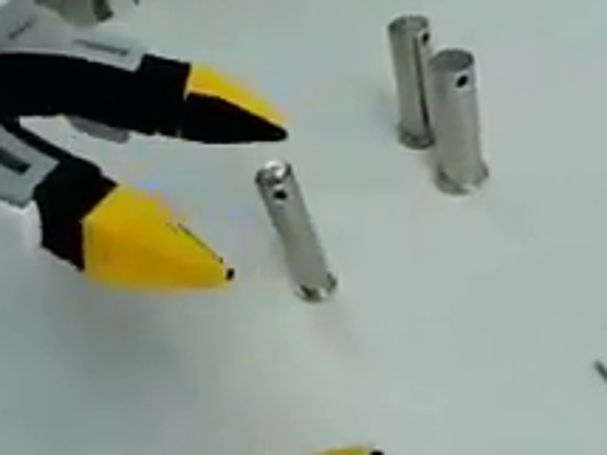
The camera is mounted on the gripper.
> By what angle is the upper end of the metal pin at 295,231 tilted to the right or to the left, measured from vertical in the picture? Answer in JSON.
{"direction": "left", "degrees": 20}
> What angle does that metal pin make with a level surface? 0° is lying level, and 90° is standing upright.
90°.
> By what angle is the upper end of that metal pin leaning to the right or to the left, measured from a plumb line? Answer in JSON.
{"direction": "none", "degrees": 0}
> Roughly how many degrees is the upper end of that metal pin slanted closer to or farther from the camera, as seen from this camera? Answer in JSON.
{"direction": "closer", "degrees": 44}
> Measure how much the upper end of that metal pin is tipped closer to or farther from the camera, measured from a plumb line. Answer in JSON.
{"direction": "none", "degrees": 0}
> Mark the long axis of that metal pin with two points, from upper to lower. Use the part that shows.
270,162 and 321,300
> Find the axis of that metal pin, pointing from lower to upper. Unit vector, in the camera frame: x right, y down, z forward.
x=-0.25, y=-0.69, z=-0.68
